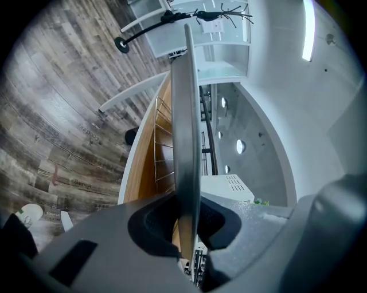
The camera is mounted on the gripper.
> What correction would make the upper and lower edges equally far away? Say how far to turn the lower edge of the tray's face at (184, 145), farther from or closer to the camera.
Turn it closer to the camera by 6 degrees.
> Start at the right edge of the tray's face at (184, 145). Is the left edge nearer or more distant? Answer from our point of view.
More distant.
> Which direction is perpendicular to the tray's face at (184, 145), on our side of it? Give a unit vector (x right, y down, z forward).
x=-0.18, y=0.12, z=-0.97
